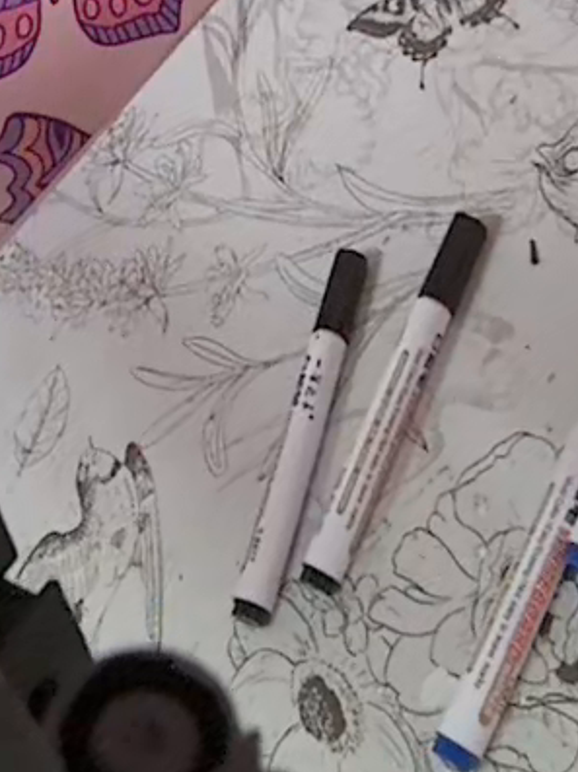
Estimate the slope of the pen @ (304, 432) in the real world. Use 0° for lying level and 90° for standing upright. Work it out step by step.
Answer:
Ends: lower (252, 623); upper (354, 250)
Axis, upper to lower (right, down, forward): x=-0.28, y=0.90, z=-0.34
Up: x=-0.56, y=-0.44, z=-0.70
Result: 0°
